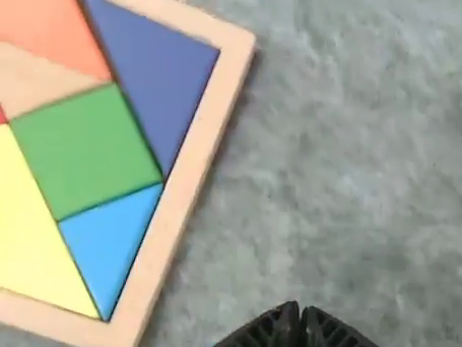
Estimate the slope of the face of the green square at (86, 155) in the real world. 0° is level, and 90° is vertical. 1 degree
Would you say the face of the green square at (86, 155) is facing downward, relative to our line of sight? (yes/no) no
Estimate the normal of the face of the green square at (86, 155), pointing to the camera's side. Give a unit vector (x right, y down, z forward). (-0.05, -0.23, -0.97)
